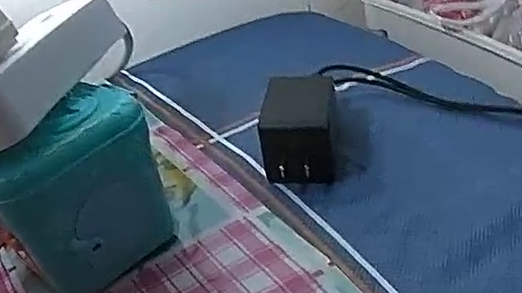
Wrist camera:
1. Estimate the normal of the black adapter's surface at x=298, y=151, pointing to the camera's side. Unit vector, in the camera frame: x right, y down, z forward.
(-0.09, 0.51, -0.86)
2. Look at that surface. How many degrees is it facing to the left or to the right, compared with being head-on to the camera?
3° left
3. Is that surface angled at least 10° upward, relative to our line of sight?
no
